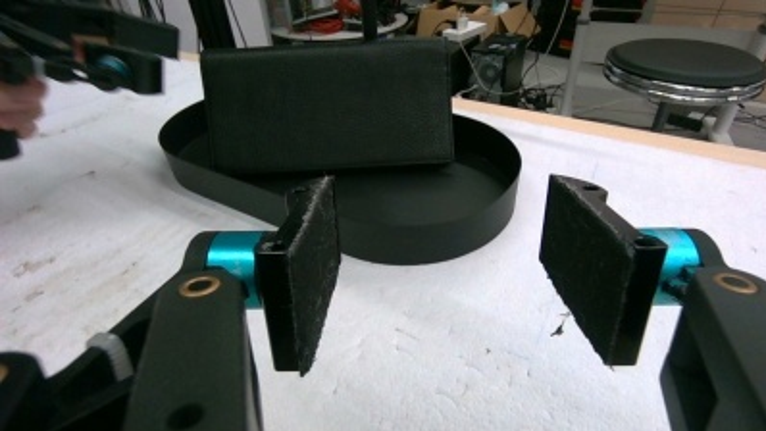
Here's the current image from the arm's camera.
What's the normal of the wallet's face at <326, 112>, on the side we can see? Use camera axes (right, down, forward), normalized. (-0.05, 0.12, -0.99)
